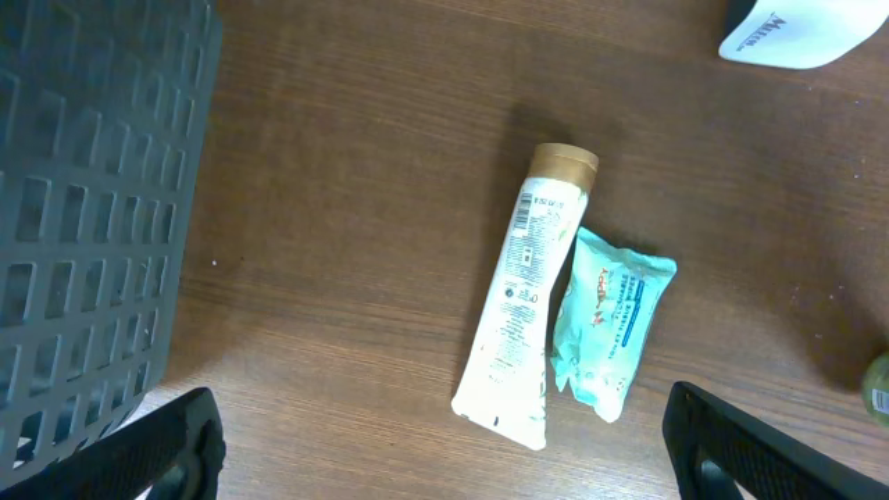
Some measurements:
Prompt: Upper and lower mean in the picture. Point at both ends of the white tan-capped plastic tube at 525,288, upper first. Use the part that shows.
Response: 564,144 and 485,434

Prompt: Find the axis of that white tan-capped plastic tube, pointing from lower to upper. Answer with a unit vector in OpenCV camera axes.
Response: x=0.25, y=-0.97, z=-0.08

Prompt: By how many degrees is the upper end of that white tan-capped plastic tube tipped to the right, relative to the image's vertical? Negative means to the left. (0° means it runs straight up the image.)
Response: 15

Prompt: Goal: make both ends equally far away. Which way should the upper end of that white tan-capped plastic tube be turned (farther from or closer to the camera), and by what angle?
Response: Turn it farther from the camera by 7°

